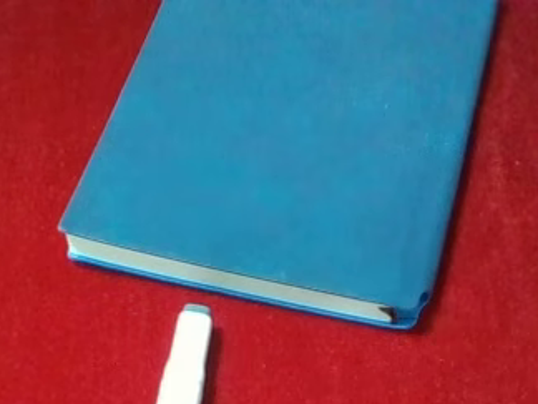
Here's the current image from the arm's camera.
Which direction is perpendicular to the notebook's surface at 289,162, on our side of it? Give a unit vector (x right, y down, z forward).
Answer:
x=0.04, y=-0.65, z=-0.76
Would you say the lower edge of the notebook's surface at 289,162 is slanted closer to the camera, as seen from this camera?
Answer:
Yes
